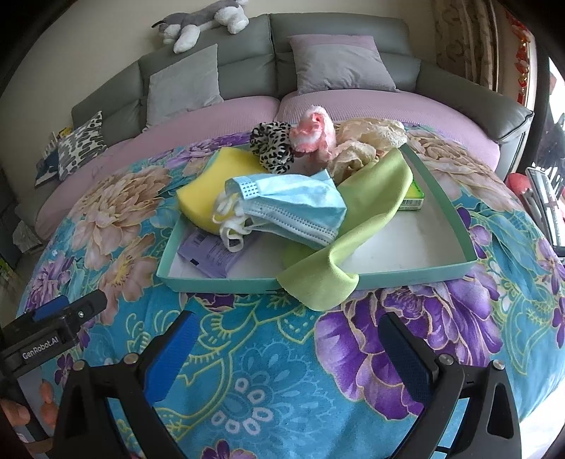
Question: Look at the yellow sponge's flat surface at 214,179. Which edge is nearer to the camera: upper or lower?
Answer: the lower edge

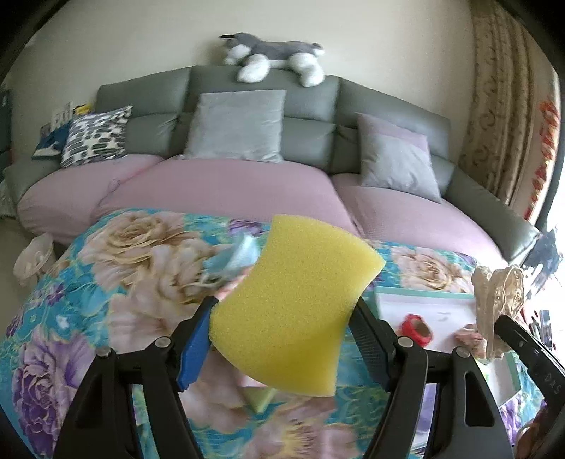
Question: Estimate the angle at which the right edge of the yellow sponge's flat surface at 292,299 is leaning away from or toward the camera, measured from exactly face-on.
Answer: away from the camera by 3°

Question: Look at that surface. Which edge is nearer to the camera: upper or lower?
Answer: the lower edge

